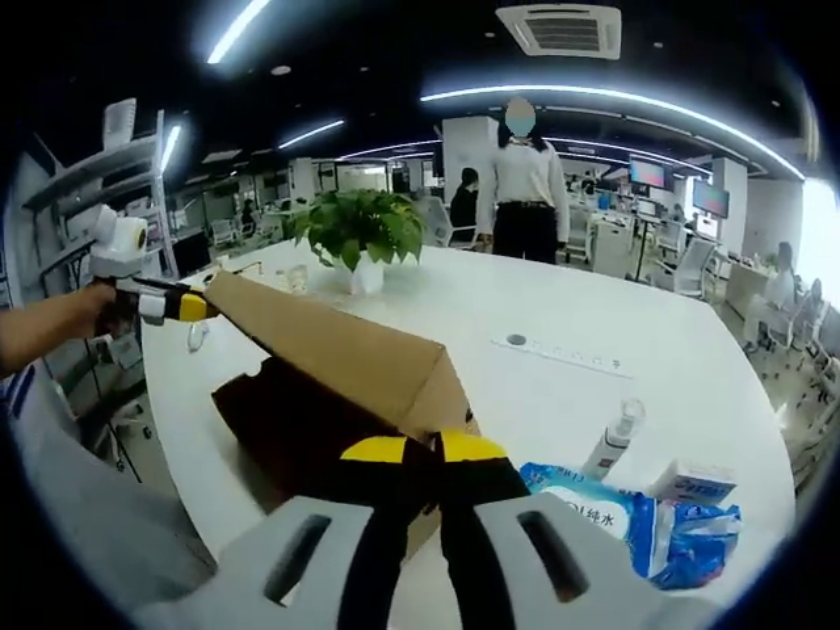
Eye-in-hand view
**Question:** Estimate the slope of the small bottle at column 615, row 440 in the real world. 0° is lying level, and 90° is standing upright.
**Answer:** 81°

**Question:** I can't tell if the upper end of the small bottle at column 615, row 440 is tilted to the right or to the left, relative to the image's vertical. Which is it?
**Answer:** To the right

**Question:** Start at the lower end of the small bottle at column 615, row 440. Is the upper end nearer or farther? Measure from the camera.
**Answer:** Nearer

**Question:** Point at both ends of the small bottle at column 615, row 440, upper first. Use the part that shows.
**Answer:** column 639, row 401 and column 588, row 477

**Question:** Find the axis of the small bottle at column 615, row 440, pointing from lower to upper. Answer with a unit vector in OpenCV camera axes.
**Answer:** x=0.09, y=-0.92, z=-0.39

